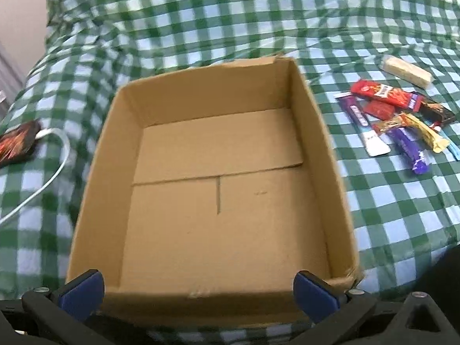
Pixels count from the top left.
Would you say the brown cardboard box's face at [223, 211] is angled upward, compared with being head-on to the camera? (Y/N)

Y

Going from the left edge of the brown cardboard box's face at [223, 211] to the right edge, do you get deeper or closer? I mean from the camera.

Closer.

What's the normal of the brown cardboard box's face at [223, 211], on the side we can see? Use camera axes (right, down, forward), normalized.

x=-0.15, y=-0.61, z=-0.78

